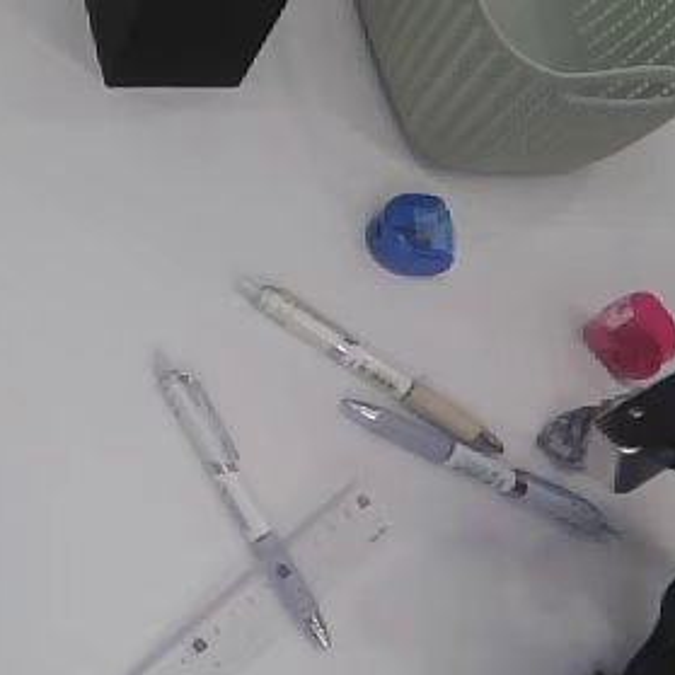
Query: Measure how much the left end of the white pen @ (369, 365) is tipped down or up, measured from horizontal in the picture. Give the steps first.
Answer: Ends: left (241, 280); right (501, 452)
Result: up by 33 degrees
